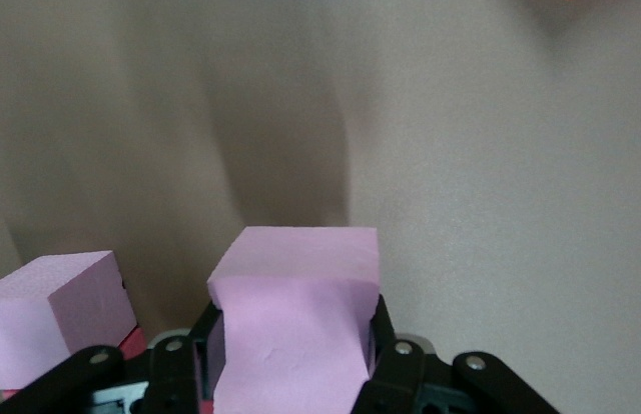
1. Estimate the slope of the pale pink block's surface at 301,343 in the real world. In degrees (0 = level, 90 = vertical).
8°
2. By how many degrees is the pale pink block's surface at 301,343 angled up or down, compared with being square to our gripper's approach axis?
4° down
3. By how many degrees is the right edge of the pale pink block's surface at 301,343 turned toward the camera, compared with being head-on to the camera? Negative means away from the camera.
7
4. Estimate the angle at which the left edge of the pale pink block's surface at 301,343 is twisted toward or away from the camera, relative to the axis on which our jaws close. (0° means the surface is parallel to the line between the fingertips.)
3° away from the camera
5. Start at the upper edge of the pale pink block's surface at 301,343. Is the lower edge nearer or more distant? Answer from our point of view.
more distant
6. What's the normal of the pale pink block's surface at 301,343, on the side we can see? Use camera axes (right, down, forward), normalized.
x=-0.07, y=0.22, z=-0.97
